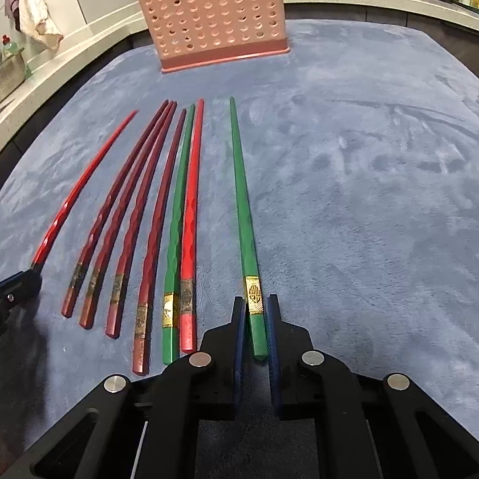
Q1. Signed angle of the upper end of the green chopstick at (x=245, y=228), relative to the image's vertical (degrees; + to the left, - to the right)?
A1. 6

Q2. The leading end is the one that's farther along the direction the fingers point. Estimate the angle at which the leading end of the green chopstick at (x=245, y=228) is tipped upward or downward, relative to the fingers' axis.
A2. Up by 40 degrees.

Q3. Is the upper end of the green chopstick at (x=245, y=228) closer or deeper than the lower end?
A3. Deeper.

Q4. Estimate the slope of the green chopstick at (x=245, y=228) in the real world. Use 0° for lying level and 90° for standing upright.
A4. 2 degrees.

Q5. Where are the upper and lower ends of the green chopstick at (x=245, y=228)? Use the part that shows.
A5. (x=232, y=97) and (x=261, y=360)

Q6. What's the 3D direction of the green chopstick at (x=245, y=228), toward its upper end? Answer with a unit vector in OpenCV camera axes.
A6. [-0.07, -0.81, 0.58]

